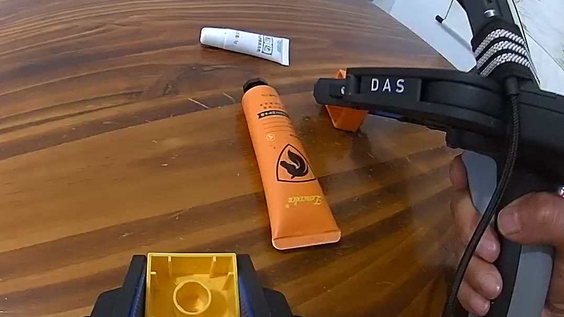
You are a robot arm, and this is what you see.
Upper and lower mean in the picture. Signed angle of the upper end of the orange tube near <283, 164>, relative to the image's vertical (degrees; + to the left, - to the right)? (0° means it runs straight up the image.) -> 17
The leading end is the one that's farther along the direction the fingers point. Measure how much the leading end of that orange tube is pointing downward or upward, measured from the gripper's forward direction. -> Up by 44 deg
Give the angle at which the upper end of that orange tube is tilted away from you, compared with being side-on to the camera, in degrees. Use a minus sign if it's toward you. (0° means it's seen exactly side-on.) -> 32
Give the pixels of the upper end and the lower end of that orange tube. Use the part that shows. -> <254, 78> and <308, 250>
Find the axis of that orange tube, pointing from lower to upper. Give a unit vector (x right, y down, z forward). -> (-0.26, -0.82, 0.51)
